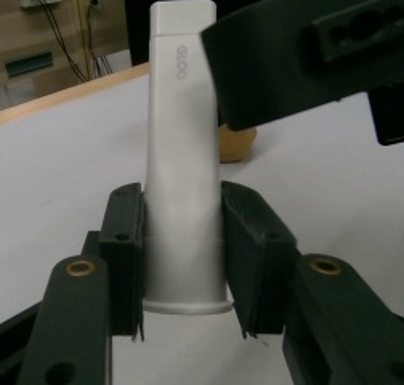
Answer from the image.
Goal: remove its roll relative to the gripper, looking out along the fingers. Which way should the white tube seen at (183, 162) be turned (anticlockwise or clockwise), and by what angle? turn it 1° clockwise
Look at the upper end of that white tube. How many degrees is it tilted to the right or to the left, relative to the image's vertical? 2° to the left
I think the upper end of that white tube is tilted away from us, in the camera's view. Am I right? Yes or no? yes
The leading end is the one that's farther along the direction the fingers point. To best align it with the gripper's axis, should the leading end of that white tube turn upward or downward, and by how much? turn it 61° downward
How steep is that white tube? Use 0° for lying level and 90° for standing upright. 42°
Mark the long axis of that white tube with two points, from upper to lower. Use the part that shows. (176, 0) and (189, 313)
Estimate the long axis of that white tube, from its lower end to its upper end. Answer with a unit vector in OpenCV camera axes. [-0.05, -0.98, 0.19]
